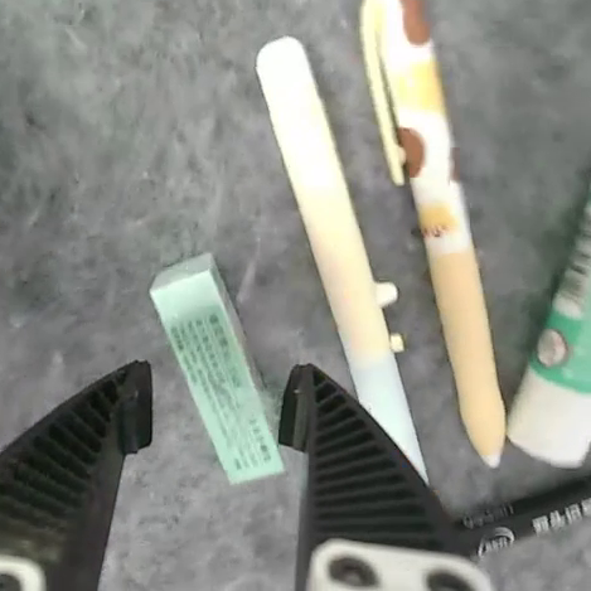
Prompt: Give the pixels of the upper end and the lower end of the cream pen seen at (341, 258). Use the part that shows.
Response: (276, 39) and (409, 481)

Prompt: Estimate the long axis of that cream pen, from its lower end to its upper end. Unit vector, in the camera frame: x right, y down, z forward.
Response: [-0.29, -0.90, -0.31]

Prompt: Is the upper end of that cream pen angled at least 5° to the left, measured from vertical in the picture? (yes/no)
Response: Yes.

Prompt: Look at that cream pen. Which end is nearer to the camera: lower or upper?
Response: Upper.

